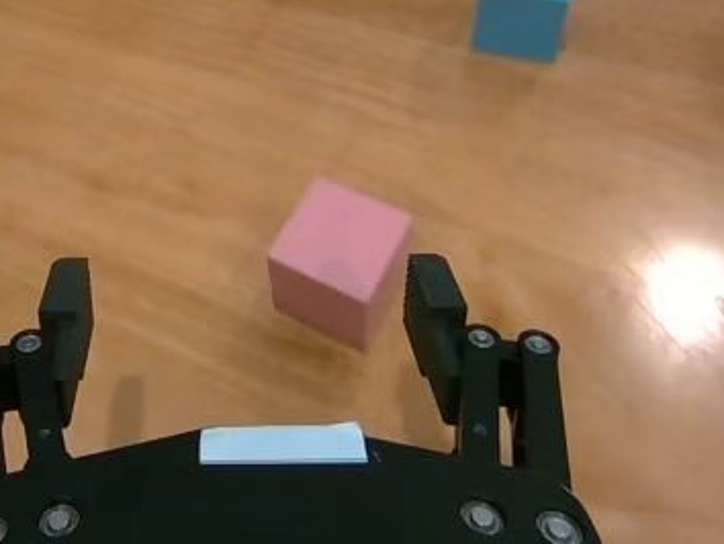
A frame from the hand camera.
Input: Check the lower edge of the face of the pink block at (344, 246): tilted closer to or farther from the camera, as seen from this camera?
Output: Closer.
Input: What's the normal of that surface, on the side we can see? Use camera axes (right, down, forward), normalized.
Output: x=0.02, y=-0.50, z=-0.87
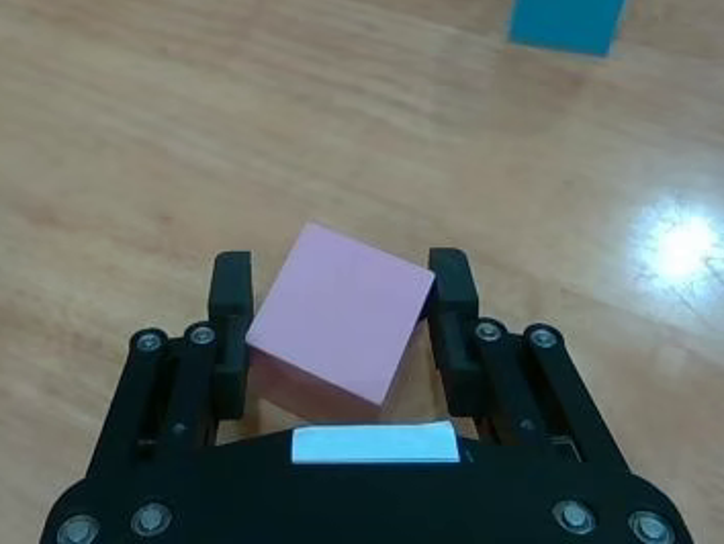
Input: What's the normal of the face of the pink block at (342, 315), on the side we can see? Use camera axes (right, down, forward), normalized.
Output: x=0.03, y=-0.48, z=-0.87
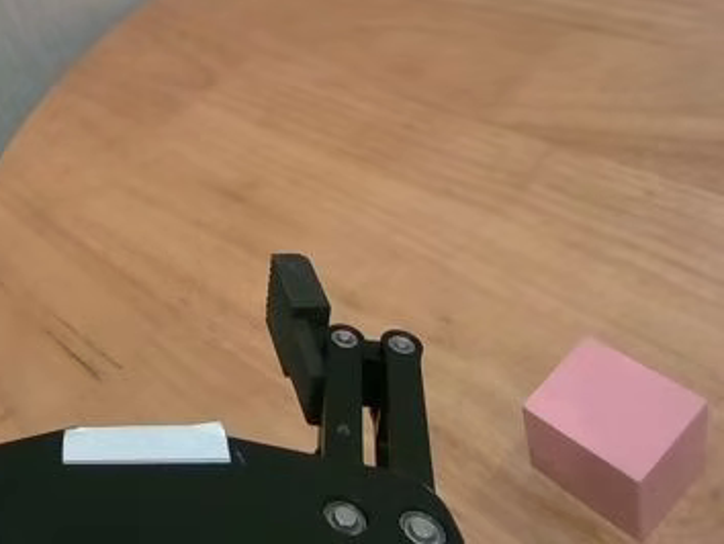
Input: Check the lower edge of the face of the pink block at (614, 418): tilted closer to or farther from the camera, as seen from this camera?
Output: Closer.
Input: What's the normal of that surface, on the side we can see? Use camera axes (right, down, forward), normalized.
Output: x=-0.15, y=-0.63, z=-0.76
